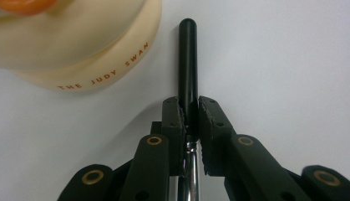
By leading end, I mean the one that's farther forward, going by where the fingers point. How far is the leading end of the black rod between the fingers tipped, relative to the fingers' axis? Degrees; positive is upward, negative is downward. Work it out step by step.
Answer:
Ends: upper x=185, y=18; lower x=190, y=140
Axis, lower to upper (right, down, forward): (-0.03, -0.99, 0.17)
Fingers: (-0.01, -0.30, 0.95)
Result: 63
